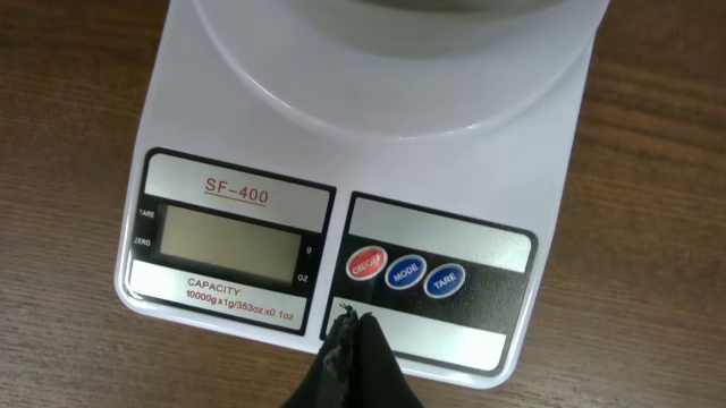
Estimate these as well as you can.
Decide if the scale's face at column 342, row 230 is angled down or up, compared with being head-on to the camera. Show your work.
Normal (right, down, forward): [-0.01, 0.07, -1.00]
Result: down

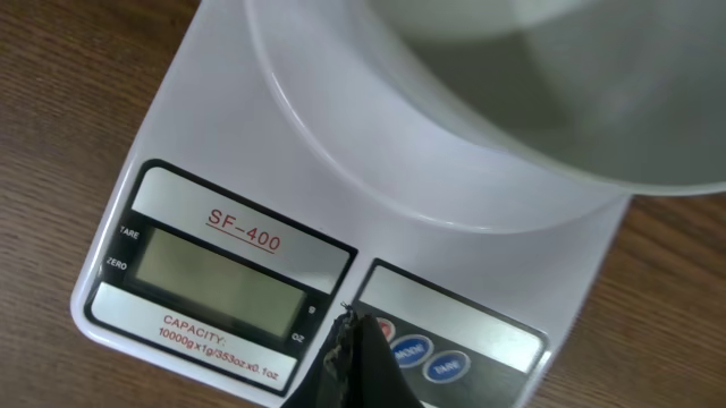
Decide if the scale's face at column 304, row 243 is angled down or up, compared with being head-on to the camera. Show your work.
Normal (right, down, forward): [0.08, 0.14, -0.99]
Result: down

